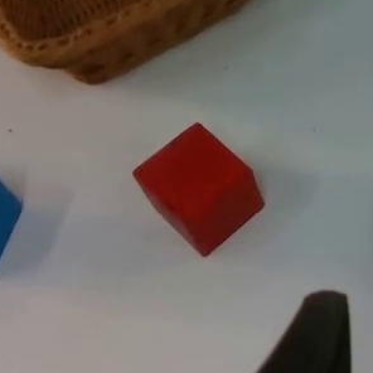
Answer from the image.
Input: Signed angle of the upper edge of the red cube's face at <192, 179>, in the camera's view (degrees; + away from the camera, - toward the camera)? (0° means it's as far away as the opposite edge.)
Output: 29
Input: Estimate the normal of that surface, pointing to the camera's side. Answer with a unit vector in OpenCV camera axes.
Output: (-0.23, -0.47, -0.85)
